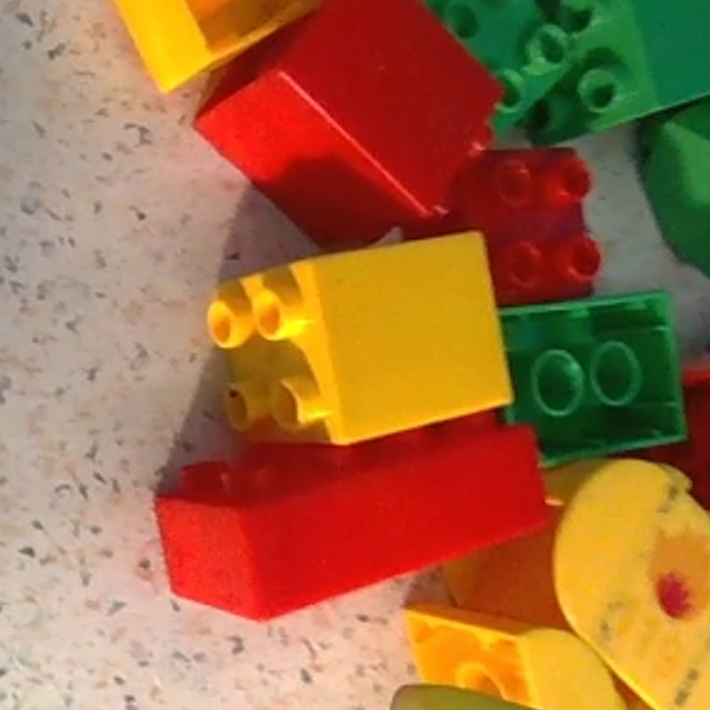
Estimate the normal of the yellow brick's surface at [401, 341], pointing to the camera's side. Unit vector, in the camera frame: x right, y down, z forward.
x=0.60, y=-0.08, z=-0.80
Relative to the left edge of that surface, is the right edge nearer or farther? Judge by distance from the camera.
Farther
